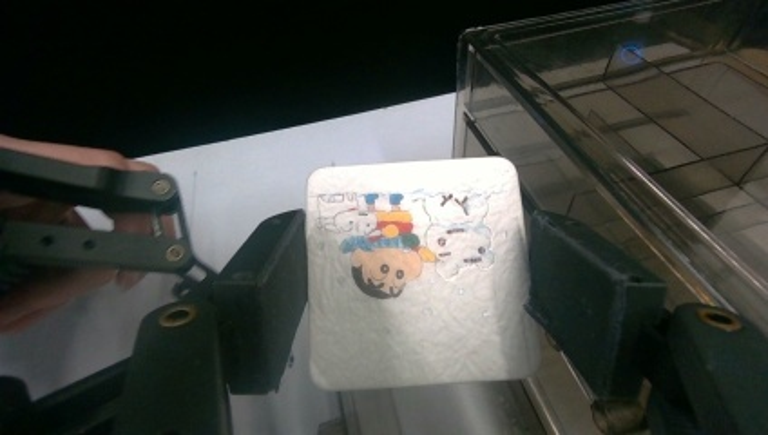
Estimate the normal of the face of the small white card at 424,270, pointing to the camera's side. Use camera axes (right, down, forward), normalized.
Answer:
(0.03, -0.17, -0.98)
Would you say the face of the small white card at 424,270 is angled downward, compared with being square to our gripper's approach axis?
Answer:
No
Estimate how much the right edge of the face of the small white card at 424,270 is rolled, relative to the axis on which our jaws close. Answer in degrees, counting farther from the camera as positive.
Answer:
1
